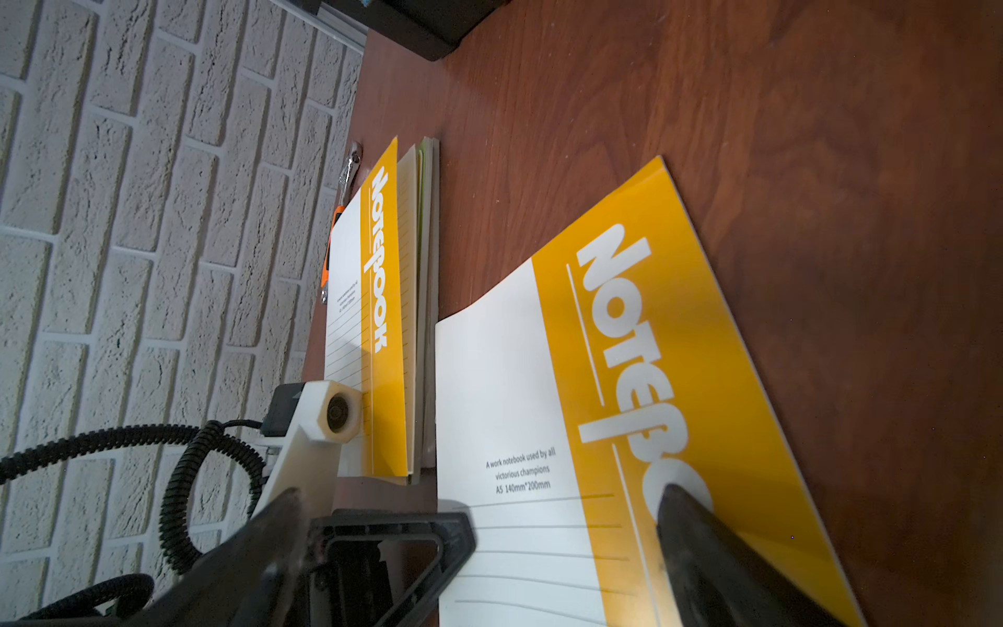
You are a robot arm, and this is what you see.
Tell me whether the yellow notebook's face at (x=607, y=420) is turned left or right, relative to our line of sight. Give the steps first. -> Normal (right, down, forward): (-0.76, -0.16, -0.63)
Result: left
